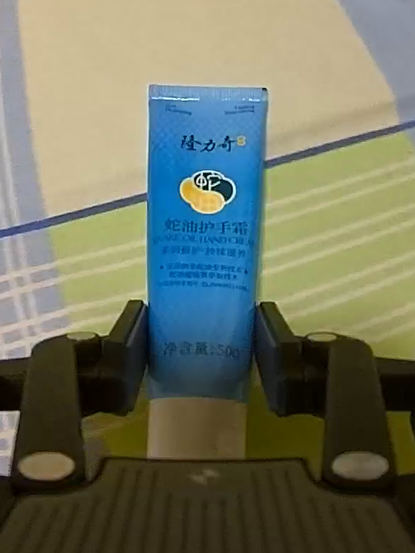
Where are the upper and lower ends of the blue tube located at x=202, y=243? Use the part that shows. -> x=203, y=86 and x=201, y=399
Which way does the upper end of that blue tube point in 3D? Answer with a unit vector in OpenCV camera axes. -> x=0.01, y=-0.93, z=-0.36
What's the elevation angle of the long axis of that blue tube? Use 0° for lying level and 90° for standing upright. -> 37 degrees
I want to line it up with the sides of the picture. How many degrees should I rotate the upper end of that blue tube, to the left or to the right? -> 0 degrees
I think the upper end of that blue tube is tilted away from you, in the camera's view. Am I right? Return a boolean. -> false
